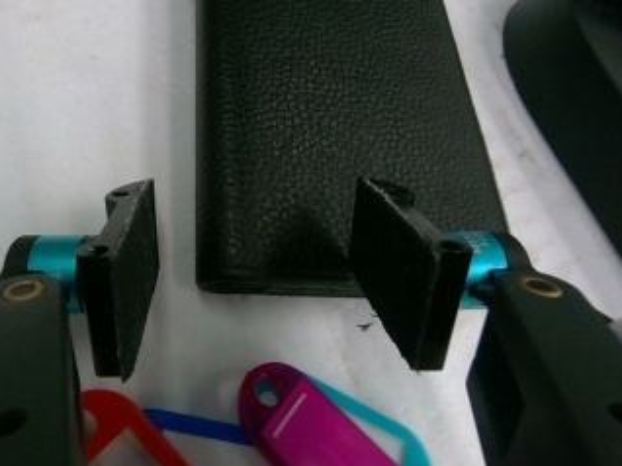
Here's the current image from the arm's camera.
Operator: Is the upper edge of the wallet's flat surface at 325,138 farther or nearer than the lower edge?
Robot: Farther.
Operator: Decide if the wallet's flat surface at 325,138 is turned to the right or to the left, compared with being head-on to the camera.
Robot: To the right.
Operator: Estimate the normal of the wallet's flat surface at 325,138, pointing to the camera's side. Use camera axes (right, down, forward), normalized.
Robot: [0.45, -0.37, -0.81]
